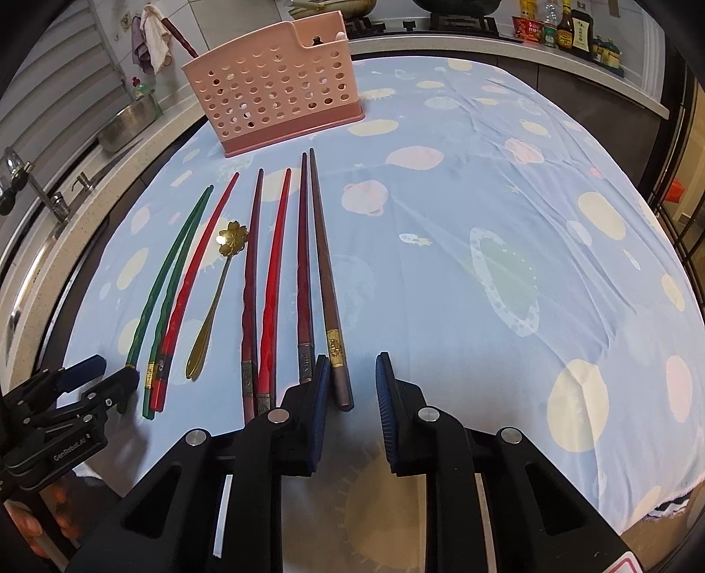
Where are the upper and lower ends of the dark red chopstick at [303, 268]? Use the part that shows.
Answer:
[304, 152] and [308, 383]
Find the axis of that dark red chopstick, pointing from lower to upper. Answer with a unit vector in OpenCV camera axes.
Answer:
x=-0.12, y=-0.81, z=0.58
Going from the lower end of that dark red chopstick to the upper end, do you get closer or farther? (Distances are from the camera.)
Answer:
Farther.
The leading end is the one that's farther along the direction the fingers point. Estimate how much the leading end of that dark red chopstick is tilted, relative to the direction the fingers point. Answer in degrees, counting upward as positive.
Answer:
42
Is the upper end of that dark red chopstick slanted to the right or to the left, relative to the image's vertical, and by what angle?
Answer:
To the left by 1 deg.
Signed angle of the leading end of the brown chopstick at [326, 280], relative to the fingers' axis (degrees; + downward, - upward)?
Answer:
-41
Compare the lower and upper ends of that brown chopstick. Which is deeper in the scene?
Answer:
The upper end.
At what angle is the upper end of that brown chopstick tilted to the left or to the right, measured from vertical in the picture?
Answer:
To the left by 8 deg.
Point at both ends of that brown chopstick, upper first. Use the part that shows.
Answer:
[311, 149] and [346, 411]
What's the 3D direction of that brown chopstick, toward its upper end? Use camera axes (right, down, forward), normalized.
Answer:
x=-0.16, y=-0.80, z=0.58
